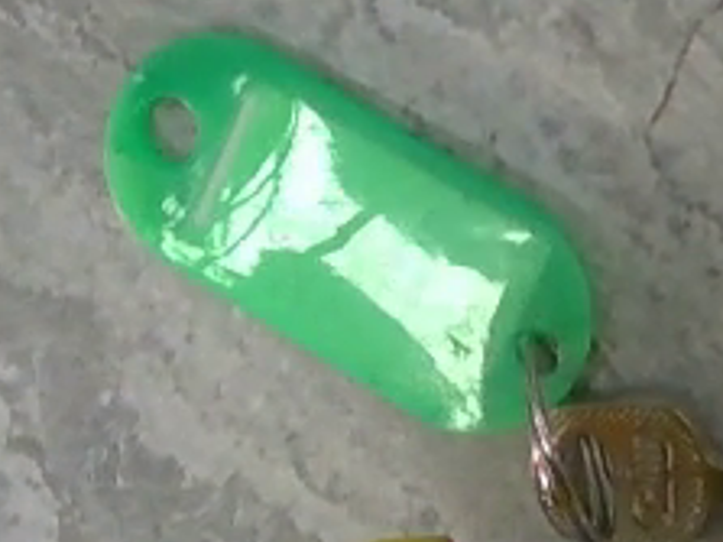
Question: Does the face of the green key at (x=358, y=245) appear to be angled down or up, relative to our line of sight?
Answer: Down.

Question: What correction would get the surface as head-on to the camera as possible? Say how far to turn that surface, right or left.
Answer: Turn it 26° right.

